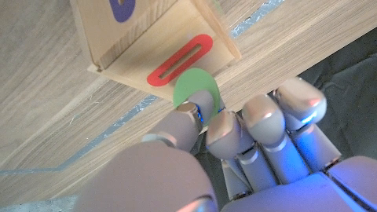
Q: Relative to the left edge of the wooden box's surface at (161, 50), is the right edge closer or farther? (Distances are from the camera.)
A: Farther.
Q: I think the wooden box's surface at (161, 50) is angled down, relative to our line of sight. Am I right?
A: Yes.
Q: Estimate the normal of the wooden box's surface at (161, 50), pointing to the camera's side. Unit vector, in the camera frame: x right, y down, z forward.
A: [0.30, 0.83, -0.47]
